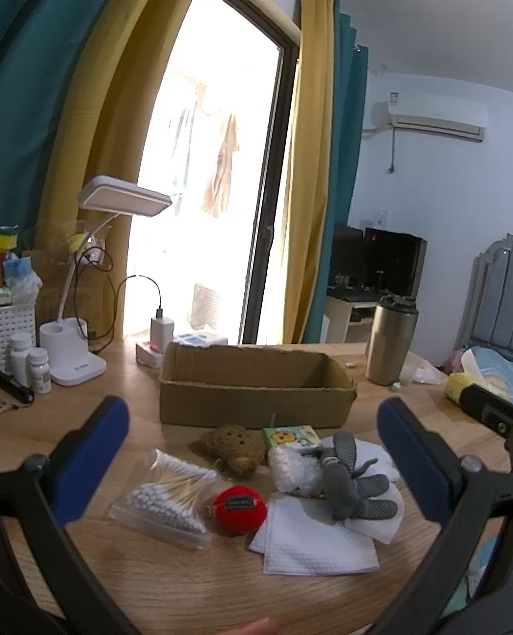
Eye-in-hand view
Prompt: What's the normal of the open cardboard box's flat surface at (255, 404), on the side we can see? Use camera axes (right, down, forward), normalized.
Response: x=0.13, y=0.43, z=-0.89

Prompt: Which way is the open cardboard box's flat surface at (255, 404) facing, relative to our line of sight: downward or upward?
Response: Downward.

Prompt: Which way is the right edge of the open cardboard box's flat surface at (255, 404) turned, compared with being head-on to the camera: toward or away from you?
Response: Away from me.

